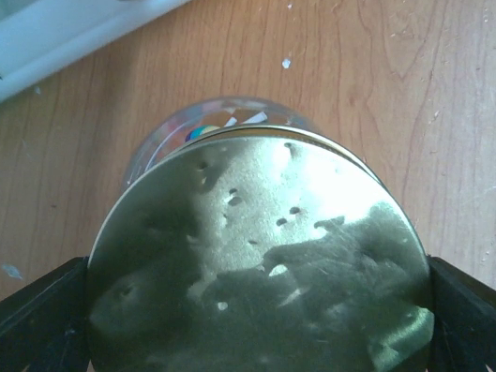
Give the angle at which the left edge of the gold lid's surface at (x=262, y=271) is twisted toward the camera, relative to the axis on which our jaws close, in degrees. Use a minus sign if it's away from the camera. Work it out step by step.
Normal (right, down, forward): (-0.09, 0.13, -0.99)
Line between the fingertips: (1.00, 0.00, -0.02)
Result: -4

